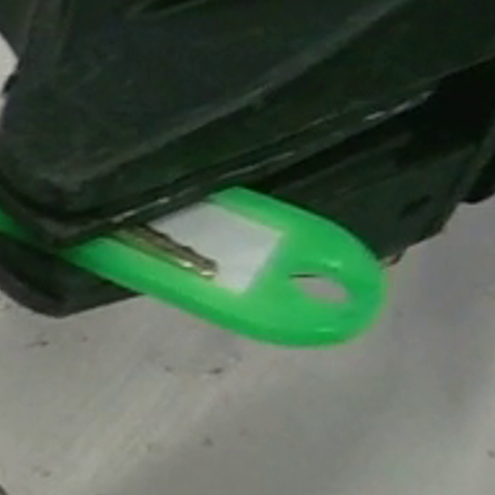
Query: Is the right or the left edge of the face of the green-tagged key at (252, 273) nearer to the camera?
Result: The left edge
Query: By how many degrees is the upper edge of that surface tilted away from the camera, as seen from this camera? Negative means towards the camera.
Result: 45
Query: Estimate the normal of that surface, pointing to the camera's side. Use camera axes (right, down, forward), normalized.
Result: x=0.25, y=-0.70, z=-0.67
